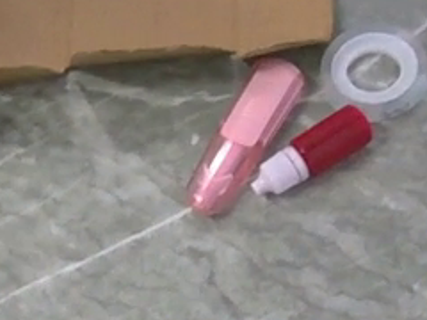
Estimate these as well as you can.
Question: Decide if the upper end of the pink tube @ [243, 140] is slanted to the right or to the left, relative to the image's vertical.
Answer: Right.

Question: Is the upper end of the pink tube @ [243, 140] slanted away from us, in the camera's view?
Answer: Yes.

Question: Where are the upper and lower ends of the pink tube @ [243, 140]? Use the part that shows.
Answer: [290, 63] and [198, 213]

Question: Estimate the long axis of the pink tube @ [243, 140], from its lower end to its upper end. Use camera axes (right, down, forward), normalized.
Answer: [0.50, -0.81, 0.30]

